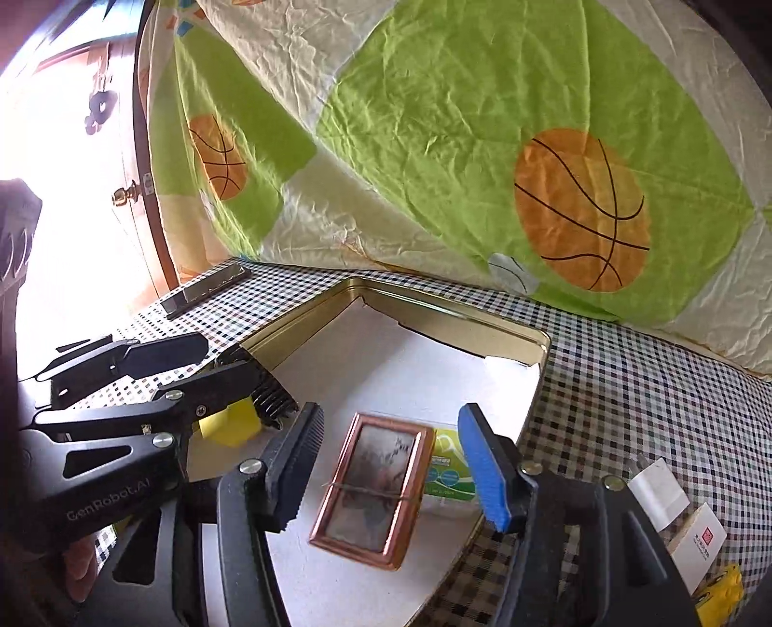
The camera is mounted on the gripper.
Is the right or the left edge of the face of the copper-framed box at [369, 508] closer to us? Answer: Right
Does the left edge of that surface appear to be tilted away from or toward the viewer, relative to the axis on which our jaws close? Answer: Away
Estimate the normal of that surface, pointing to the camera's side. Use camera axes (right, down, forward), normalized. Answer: [-0.17, -0.30, -0.94]
